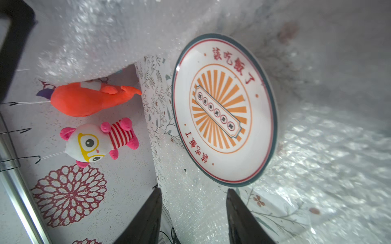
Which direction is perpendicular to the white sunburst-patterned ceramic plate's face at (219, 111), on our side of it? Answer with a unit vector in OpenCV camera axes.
x=-0.78, y=0.27, z=-0.57

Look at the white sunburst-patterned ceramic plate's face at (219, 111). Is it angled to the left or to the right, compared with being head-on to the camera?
To the left

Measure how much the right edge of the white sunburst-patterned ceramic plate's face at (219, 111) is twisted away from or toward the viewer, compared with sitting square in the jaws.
Toward the viewer by 51°

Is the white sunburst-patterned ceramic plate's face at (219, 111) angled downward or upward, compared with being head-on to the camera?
Downward

